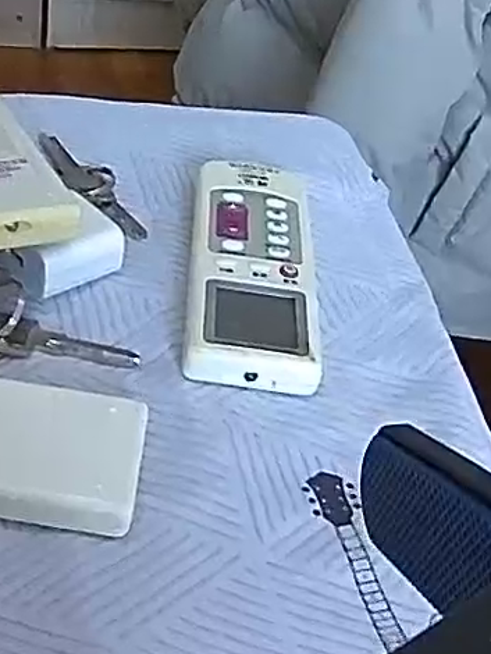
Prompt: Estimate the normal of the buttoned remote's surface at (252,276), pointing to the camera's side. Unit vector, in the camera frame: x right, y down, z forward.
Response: x=0.18, y=-0.75, z=-0.63

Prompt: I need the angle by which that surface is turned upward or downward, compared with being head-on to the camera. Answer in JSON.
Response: {"direction": "up", "degrees": 53}

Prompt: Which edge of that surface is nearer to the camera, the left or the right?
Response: the left edge

